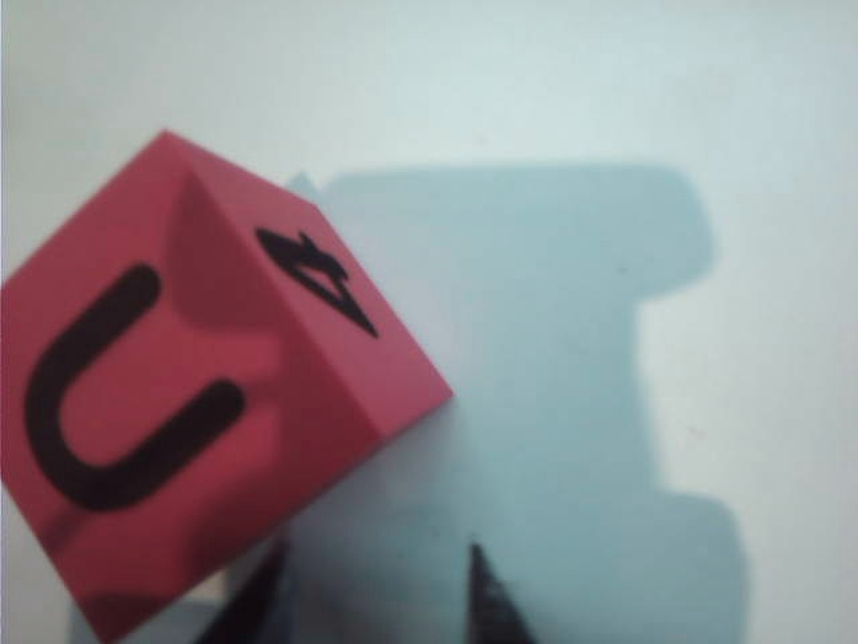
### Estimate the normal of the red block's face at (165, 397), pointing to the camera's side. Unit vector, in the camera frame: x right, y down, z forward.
(-0.21, -0.02, -0.98)

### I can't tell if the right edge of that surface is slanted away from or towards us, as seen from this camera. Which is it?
Towards

